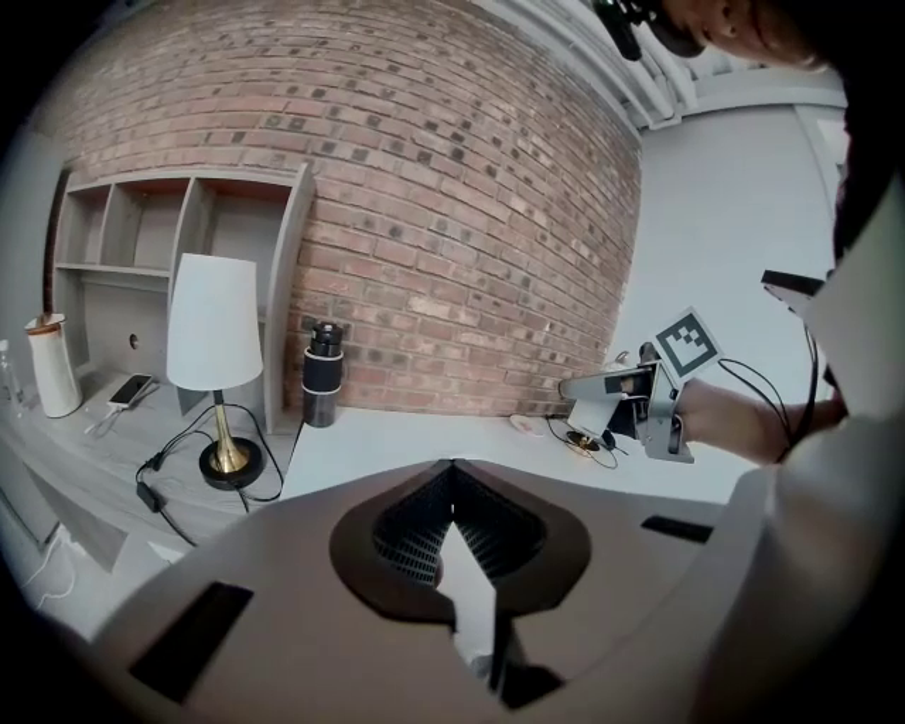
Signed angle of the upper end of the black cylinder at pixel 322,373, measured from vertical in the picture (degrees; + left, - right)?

-6

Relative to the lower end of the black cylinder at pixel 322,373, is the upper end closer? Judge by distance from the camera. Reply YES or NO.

YES

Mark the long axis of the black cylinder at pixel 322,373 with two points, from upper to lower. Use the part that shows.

329,322 and 318,426

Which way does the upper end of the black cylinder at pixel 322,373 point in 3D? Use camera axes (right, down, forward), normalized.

[0.26, -0.95, -0.19]

